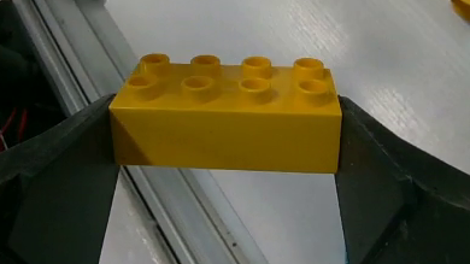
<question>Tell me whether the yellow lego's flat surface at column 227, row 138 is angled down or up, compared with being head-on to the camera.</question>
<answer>down</answer>
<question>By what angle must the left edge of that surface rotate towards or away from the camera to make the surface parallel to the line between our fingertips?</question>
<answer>turn it towards the camera by 3 deg</answer>
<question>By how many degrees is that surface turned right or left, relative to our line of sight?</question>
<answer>left by 6 deg</answer>
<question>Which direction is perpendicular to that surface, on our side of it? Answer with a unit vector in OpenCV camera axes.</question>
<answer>(-0.08, 0.47, -0.88)</answer>
